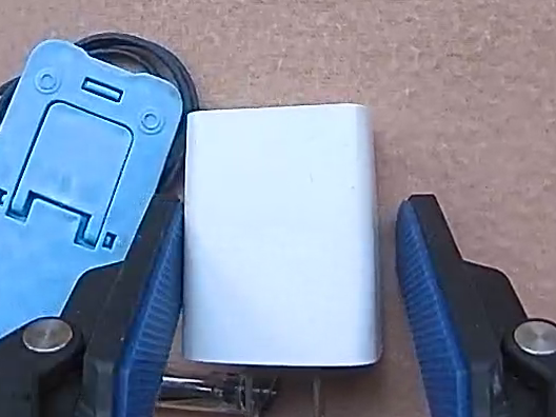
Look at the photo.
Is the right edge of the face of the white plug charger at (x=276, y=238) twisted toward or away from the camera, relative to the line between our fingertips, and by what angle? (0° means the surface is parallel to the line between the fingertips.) Toward by 7°
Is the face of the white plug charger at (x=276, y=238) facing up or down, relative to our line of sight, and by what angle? Up by 2°
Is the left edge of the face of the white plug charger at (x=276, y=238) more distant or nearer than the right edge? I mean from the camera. More distant
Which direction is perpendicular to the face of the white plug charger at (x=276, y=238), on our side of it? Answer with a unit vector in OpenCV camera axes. (-0.14, -0.08, -0.99)
